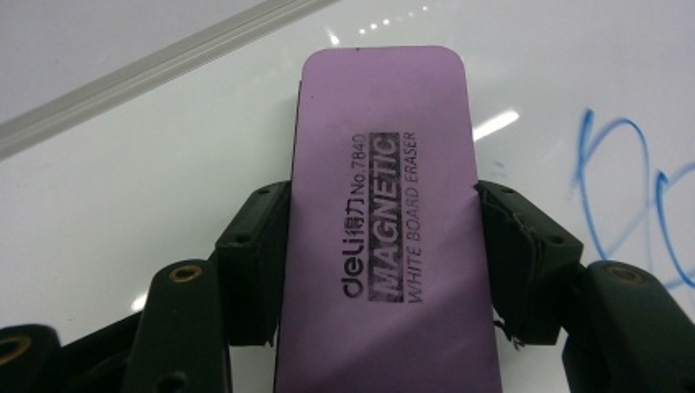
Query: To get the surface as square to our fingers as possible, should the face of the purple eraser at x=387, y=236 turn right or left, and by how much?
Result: Turn it right by 3 degrees.
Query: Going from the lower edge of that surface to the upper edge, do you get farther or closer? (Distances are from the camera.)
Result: Farther.
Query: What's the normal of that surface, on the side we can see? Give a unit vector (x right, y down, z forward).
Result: x=-0.04, y=-0.32, z=-0.95
